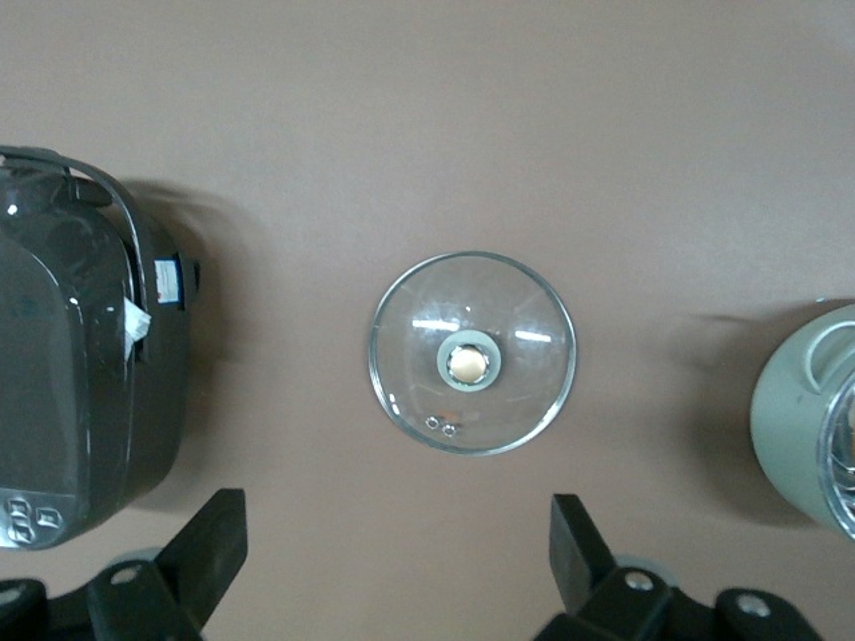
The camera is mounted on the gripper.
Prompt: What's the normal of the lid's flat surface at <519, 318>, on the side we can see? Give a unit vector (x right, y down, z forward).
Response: x=-0.11, y=0.10, z=-0.99

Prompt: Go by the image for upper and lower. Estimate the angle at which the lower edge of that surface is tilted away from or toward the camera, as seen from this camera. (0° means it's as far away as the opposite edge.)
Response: 6 degrees away from the camera

